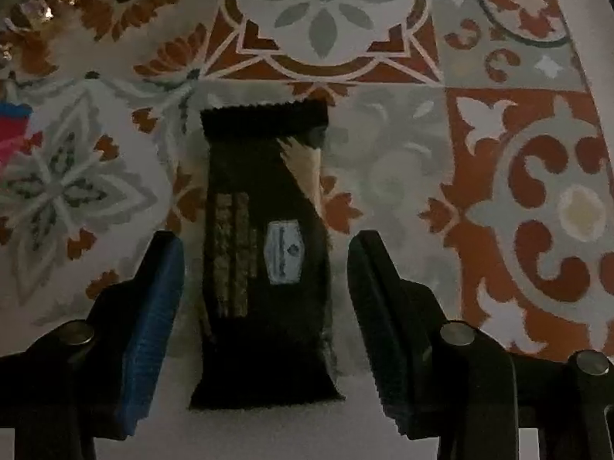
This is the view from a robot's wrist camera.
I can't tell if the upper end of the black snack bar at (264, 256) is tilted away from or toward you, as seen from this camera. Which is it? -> Away from me.
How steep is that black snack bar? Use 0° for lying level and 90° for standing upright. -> 0°.
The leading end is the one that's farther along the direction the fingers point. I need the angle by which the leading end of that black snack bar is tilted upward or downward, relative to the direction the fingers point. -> 42° upward.
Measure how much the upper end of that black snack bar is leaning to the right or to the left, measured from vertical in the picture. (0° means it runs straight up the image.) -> 0°.
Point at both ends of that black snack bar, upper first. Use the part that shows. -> (265, 99) and (263, 410)
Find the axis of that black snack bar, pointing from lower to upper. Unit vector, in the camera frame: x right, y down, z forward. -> (-0.03, -0.94, 0.33)
